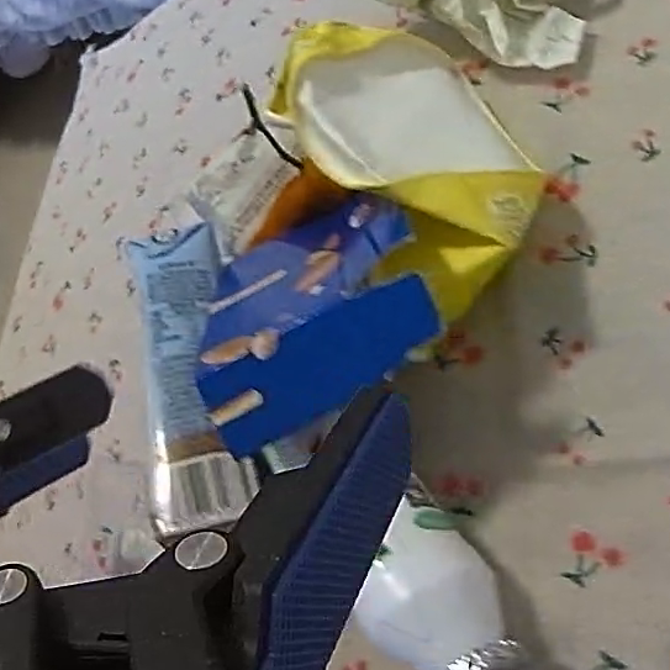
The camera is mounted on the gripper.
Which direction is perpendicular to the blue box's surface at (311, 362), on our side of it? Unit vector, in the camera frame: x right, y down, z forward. [-0.24, -0.07, -0.97]
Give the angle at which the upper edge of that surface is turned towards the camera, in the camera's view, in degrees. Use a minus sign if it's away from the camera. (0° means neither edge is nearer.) -2
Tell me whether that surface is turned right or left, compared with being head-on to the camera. Left.
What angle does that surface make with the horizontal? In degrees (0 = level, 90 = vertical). 31°.
